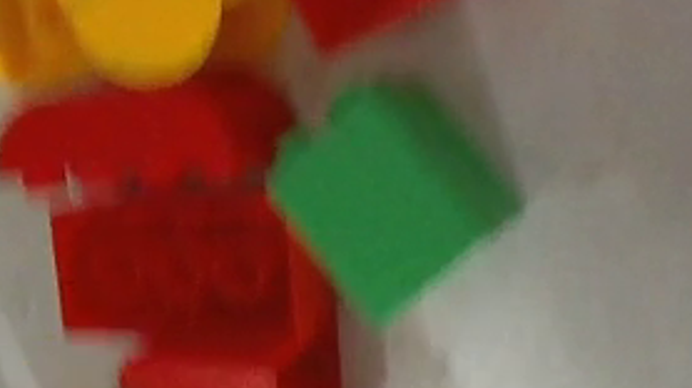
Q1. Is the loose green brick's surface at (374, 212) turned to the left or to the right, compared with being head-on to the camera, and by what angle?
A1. 22° to the left.

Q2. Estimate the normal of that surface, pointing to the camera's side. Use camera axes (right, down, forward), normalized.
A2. x=-0.40, y=0.18, z=-0.90

